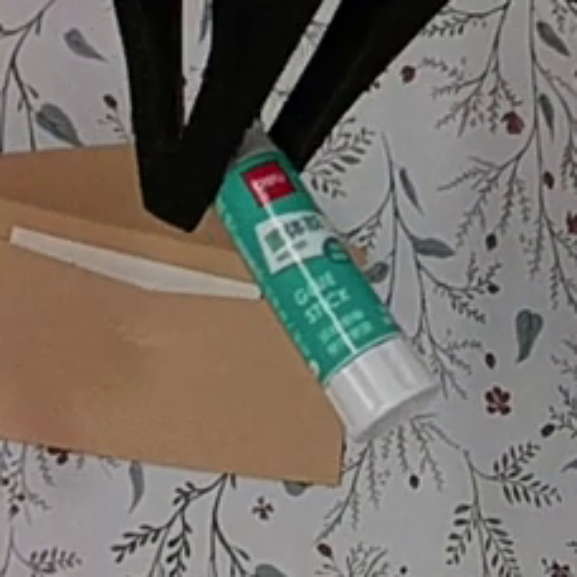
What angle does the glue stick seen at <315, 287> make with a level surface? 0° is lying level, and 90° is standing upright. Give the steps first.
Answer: Ends: upper <232, 150>; lower <402, 422>
Axis, lower to upper (right, down, forward): x=-0.48, y=-0.79, z=0.39
Up: x=0.29, y=-0.19, z=-0.94
Result: 21 degrees
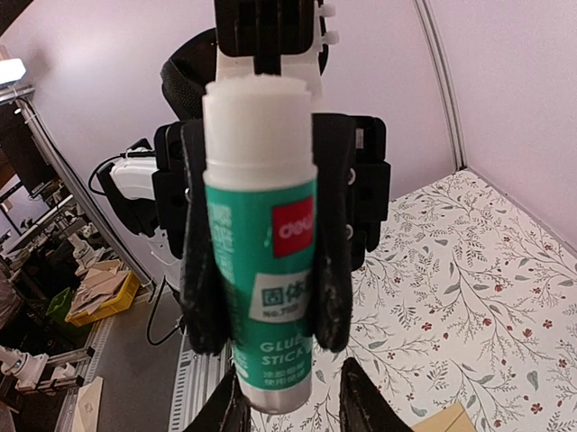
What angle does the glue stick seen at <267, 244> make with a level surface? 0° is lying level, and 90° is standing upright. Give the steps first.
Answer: Ends: lower <280, 413>; upper <260, 75>
Axis, upper to lower (right, down, forward): x=0.03, y=0.94, z=0.35
Up: x=-0.39, y=-0.78, z=-0.49
Result: 66 degrees
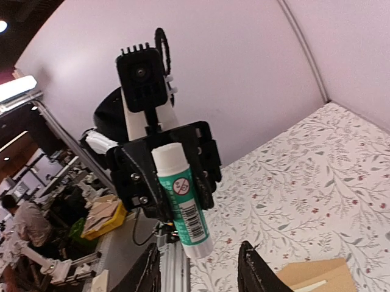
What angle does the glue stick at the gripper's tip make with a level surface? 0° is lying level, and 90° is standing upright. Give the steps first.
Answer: Ends: upper <166, 144>; lower <202, 257>
Axis, lower to upper (right, down, forward): x=-0.26, y=-0.95, z=-0.17
Up: x=-0.56, y=-0.73, z=-0.39
Result: 65 degrees
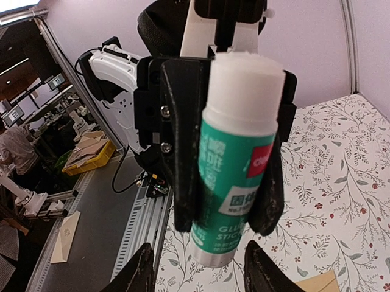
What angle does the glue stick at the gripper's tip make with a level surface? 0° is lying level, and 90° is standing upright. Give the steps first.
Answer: Ends: lower <209, 267>; upper <248, 53>
Axis, upper to lower (right, down, forward): x=-0.08, y=0.90, z=0.43
Up: x=-0.39, y=-0.74, z=-0.55
Result: 61 degrees
